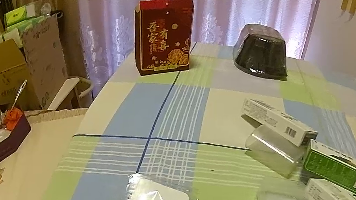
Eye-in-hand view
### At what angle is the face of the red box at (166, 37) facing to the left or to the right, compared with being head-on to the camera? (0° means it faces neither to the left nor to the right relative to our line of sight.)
15° right.

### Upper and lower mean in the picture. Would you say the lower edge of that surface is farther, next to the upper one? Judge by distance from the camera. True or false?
True.

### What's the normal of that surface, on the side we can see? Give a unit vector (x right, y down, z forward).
x=0.29, y=0.49, z=-0.82

